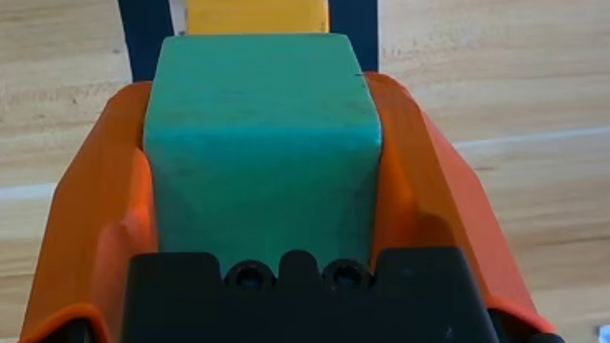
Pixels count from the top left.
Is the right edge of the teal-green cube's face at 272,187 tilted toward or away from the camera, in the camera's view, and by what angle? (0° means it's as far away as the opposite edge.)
7 degrees away

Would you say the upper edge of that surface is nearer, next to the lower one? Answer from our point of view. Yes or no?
yes

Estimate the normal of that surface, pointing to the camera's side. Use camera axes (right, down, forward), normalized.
(0.13, 0.59, -0.80)

